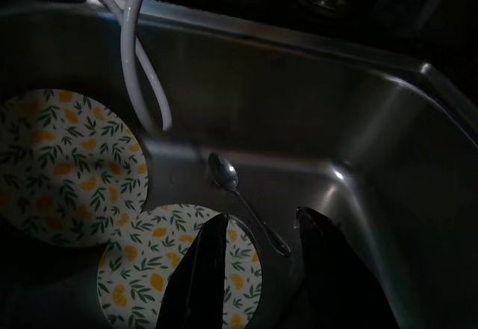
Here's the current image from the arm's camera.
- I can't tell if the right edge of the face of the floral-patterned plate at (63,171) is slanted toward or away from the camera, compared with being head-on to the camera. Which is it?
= Away
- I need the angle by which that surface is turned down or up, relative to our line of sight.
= 18° up
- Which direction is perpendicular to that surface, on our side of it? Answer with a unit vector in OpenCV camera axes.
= [0.79, -0.30, -0.54]
